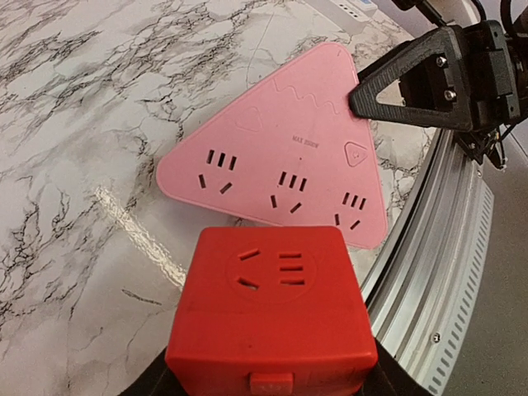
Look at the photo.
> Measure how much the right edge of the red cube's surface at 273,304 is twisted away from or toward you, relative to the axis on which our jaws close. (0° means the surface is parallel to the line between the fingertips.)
1 degree away
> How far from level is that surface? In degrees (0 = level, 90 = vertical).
39 degrees
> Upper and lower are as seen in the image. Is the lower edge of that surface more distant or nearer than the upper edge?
nearer
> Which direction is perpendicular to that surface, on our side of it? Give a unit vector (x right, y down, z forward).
(-0.01, -0.86, -0.50)
